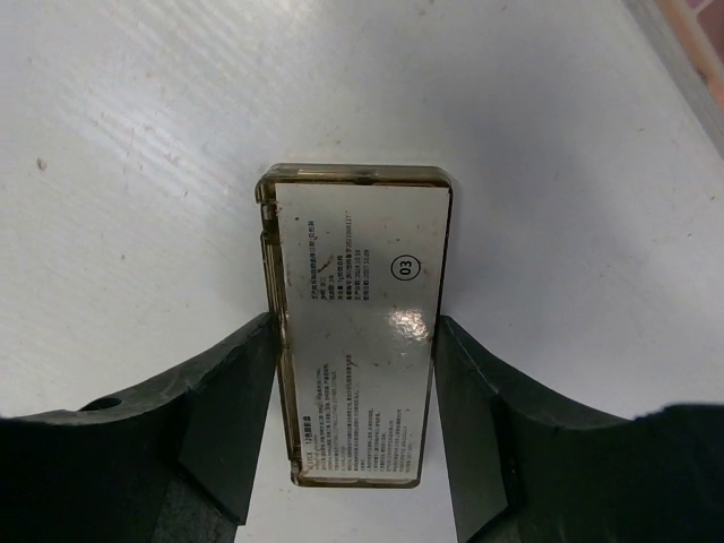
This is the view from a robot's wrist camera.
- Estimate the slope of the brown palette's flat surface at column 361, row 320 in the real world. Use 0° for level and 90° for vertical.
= 1°
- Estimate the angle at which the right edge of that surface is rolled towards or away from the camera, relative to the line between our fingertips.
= 0°
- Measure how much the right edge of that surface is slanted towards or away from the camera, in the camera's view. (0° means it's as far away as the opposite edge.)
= 2° towards the camera
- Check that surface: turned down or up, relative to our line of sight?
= Down
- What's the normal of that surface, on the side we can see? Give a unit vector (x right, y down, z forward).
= (-0.02, 0.50, -0.87)
